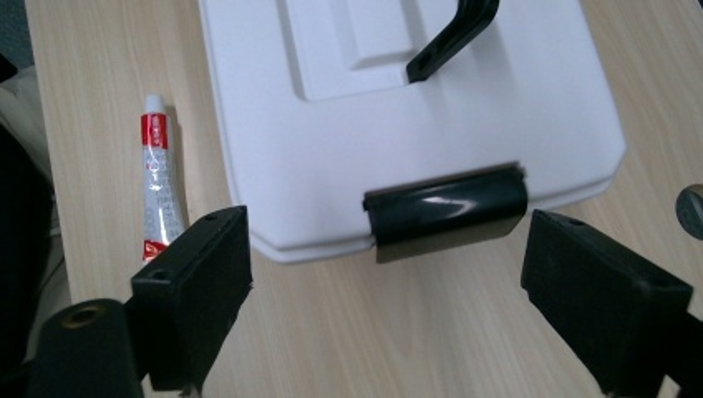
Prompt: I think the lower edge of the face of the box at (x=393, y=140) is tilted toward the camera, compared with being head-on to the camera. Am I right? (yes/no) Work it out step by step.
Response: Normal (right, down, forward): (0.04, -0.17, -0.98)
Result: Yes

